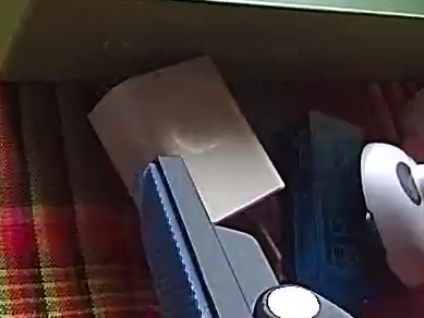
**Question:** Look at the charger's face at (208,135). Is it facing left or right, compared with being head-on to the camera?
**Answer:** right

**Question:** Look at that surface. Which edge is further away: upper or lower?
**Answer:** the upper edge

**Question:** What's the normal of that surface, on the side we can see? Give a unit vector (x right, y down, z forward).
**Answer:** x=0.51, y=-0.43, z=-0.74

